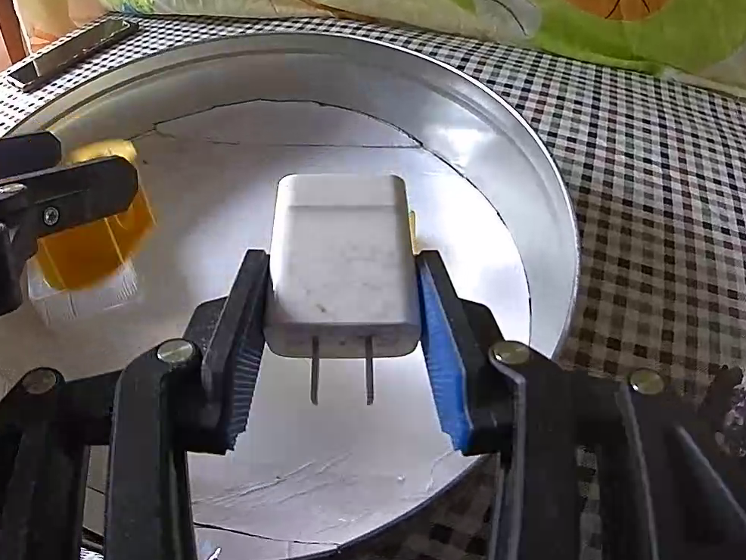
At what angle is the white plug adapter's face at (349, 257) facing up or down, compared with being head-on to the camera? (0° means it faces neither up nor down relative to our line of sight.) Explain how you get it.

Normal (right, down, forward): (0.05, -0.48, -0.88)
Result: 31 deg up.

